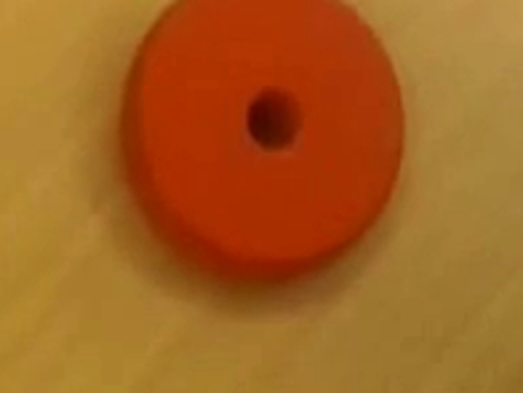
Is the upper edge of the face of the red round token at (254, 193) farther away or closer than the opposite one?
farther away

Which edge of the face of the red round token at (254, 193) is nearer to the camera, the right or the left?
left

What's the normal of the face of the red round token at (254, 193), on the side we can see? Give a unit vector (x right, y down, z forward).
x=0.24, y=-0.20, z=-0.95

